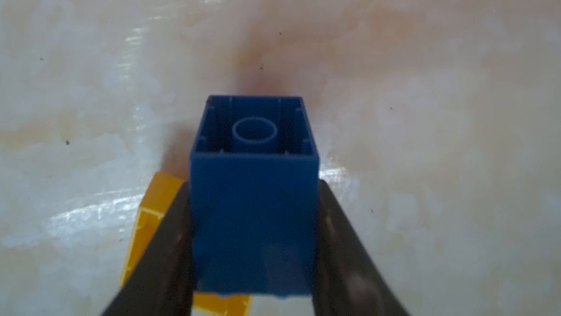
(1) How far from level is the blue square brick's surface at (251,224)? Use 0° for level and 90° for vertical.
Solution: 3 degrees
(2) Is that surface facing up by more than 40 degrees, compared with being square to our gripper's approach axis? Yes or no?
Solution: no
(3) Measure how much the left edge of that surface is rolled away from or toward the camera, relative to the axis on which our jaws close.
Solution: 0 degrees
